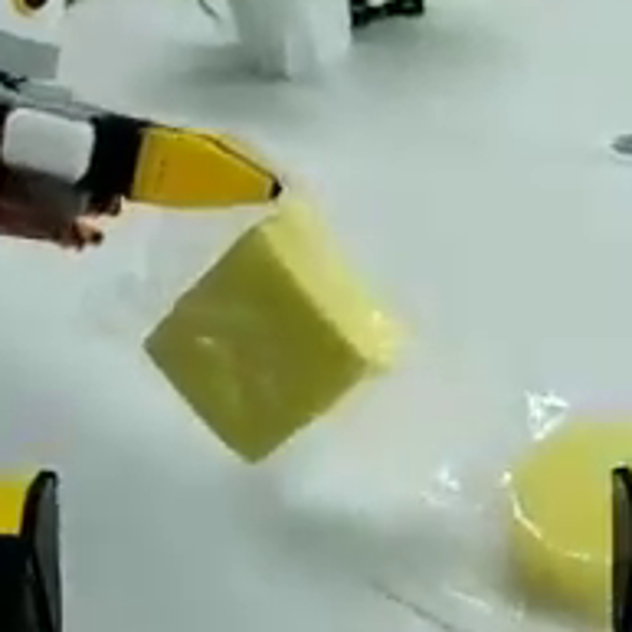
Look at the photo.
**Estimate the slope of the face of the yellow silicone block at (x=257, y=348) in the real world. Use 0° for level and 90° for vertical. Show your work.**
Normal (right, down, forward): [-0.41, 0.17, -0.89]
Up: [-0.21, -0.76, -0.62]
Result: 59 degrees

